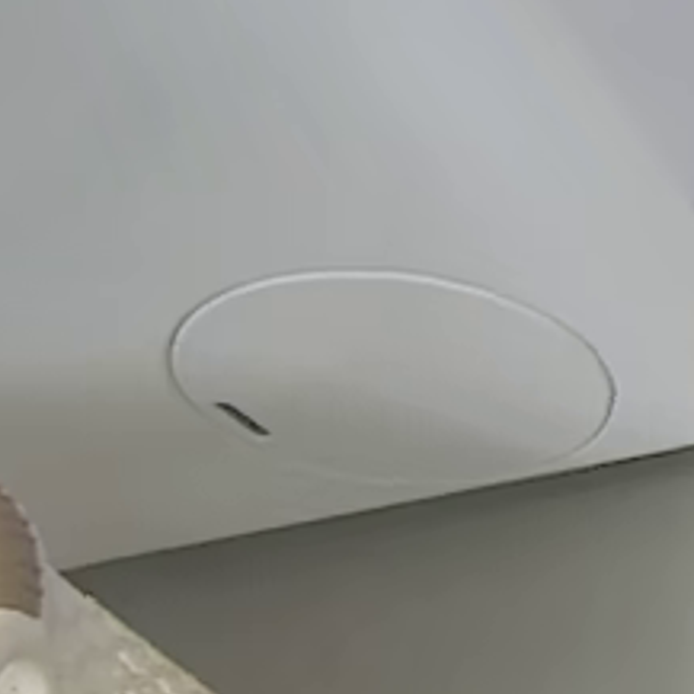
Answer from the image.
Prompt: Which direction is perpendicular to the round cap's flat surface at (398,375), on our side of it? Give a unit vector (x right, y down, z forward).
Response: [-0.12, 0.84, -0.53]

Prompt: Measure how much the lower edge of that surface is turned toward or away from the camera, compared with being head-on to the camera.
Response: away by 59°

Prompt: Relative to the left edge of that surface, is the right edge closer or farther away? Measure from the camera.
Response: closer

